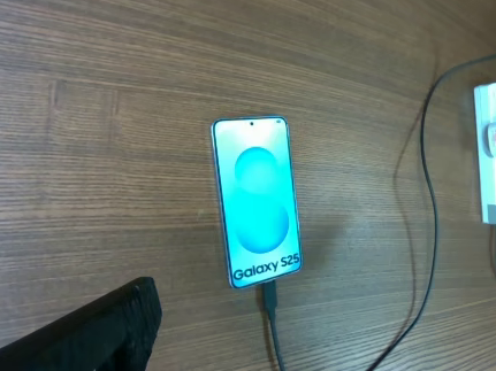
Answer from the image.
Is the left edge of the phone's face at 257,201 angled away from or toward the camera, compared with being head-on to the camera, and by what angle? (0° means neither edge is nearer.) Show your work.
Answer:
Normal (right, down, forward): (0.35, 0.03, -0.93)
Result: toward by 22 deg
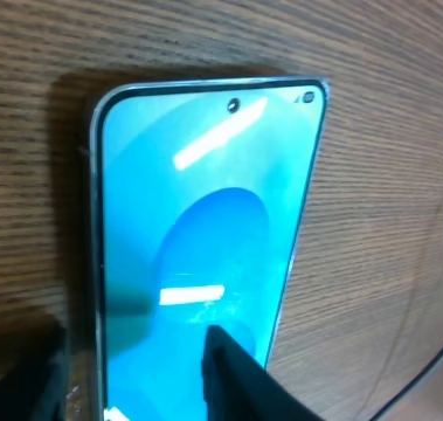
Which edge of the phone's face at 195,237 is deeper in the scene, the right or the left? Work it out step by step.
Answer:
Normal (right, down, forward): (0.66, 0.38, -0.65)
Result: right
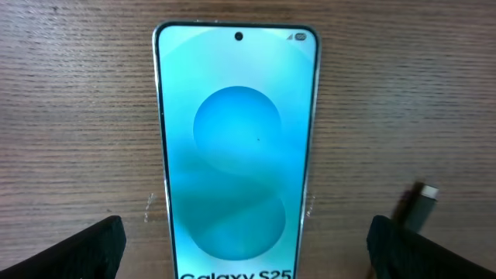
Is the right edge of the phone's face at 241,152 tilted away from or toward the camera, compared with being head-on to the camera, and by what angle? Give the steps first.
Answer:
Normal (right, down, forward): (0.11, 0.28, -0.95)
Result: away by 5 deg
